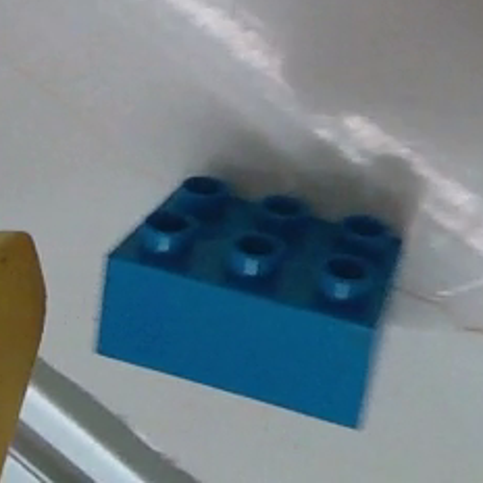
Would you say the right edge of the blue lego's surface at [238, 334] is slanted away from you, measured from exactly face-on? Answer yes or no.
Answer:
no
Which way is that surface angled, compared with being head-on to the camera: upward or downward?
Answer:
downward
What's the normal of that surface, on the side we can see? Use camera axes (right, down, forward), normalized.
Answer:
[-0.32, 0.42, -0.85]
